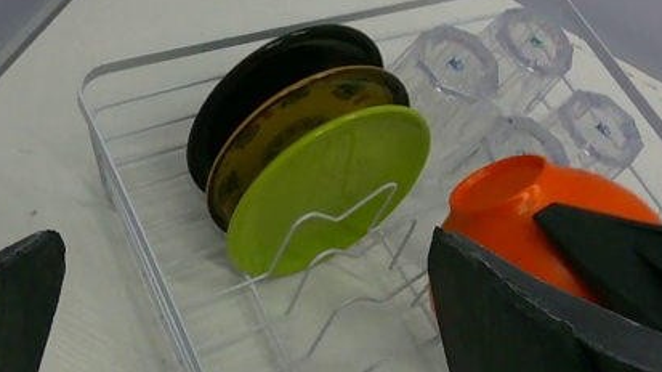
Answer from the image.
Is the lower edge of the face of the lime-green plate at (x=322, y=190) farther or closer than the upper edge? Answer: farther
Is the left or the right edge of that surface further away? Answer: the right edge
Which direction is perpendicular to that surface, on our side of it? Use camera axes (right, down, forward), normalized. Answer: (0.54, 0.68, -0.50)
